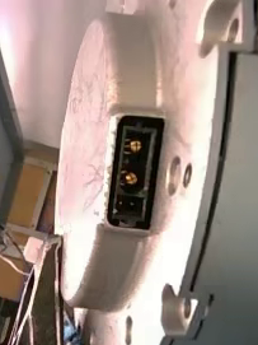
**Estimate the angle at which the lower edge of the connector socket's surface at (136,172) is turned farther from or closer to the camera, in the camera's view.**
4° closer

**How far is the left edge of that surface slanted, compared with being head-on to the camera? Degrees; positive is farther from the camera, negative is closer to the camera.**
-7

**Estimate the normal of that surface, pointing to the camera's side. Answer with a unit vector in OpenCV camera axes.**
(0.11, -0.06, -0.99)

